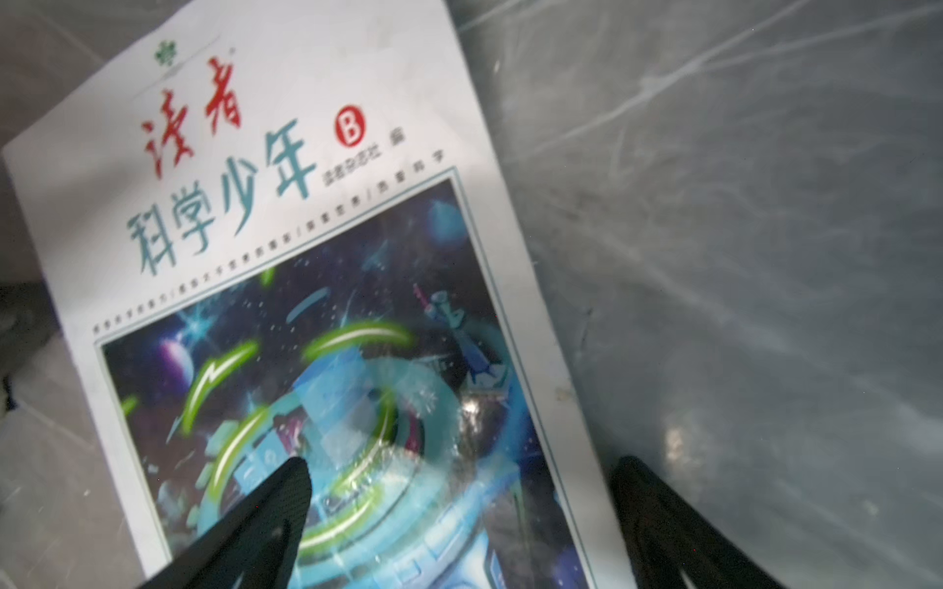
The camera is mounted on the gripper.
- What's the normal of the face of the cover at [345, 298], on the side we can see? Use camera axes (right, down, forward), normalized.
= (-0.20, 0.10, -0.98)
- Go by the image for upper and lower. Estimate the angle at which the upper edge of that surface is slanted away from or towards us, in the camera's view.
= 7° towards us
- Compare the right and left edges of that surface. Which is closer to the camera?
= the right edge
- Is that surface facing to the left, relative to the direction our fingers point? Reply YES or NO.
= YES
